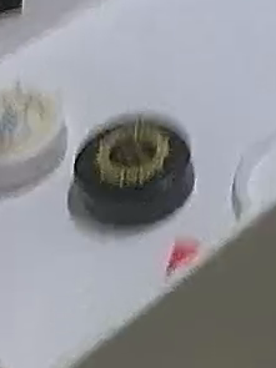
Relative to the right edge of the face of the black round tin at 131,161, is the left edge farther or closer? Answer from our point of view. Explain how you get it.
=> Normal (right, down, forward): (-0.21, -0.64, -0.74)
Result: farther
